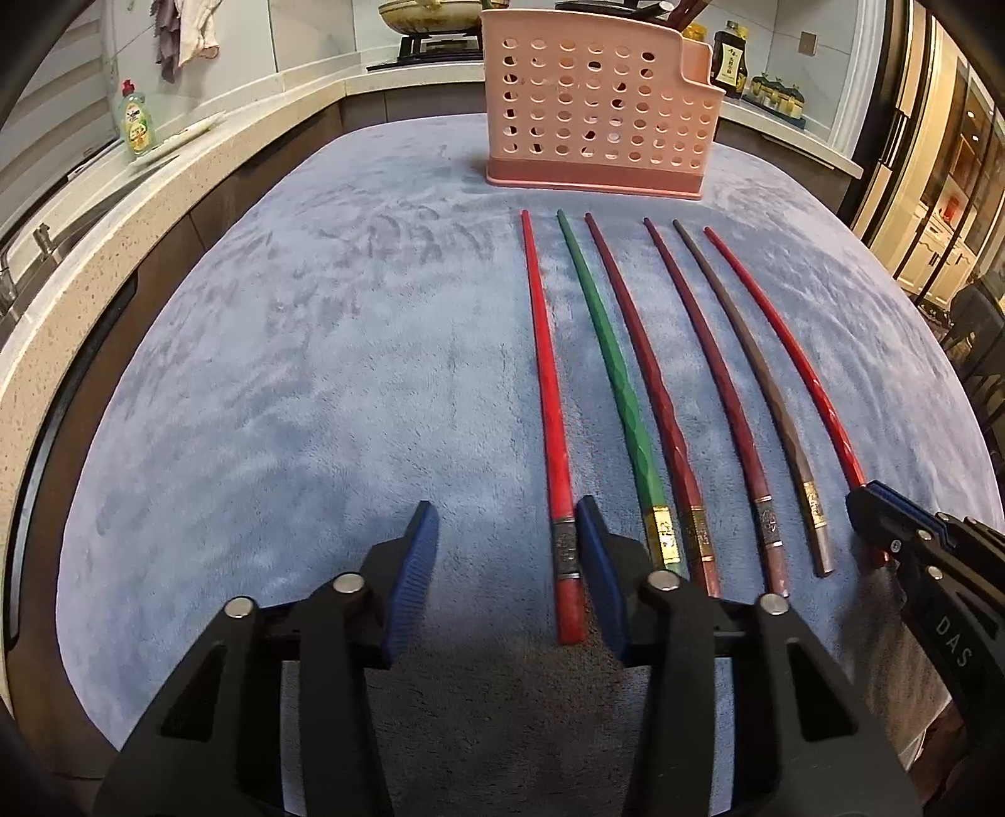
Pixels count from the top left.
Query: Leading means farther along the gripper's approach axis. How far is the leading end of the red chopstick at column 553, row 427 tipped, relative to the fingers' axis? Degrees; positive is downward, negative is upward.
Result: -41
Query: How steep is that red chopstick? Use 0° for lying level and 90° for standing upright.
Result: 0°.
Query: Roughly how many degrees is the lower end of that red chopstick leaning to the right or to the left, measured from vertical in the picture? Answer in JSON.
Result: {"direction": "right", "degrees": 6}
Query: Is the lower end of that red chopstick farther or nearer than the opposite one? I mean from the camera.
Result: Nearer.
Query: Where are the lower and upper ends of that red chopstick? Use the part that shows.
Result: column 571, row 644 and column 524, row 210
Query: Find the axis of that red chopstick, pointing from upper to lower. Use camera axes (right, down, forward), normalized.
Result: (0.02, 0.83, -0.56)
